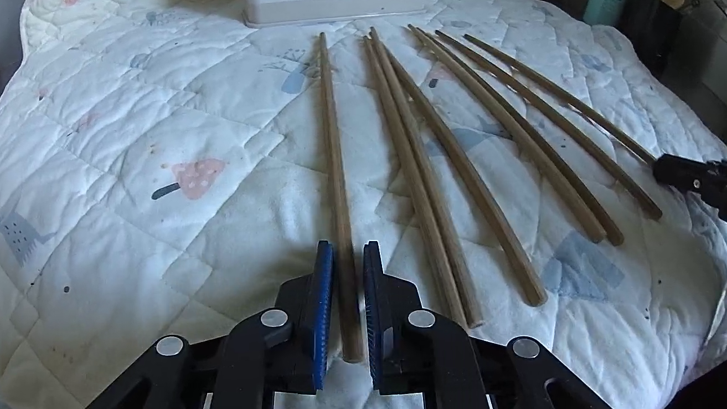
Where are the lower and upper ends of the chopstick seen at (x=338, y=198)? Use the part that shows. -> (x=356, y=362) and (x=323, y=32)
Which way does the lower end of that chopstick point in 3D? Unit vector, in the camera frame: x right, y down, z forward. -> [0.13, 0.77, -0.62]
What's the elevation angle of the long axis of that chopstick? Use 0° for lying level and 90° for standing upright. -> 1 degree.
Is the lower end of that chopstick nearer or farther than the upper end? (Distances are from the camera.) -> Nearer.
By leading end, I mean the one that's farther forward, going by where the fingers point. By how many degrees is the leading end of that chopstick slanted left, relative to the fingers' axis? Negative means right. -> 6
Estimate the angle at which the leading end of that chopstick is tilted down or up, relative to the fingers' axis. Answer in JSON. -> {"direction": "up", "degrees": 29}
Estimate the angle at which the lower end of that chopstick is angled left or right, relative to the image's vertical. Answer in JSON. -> {"direction": "right", "degrees": 6}
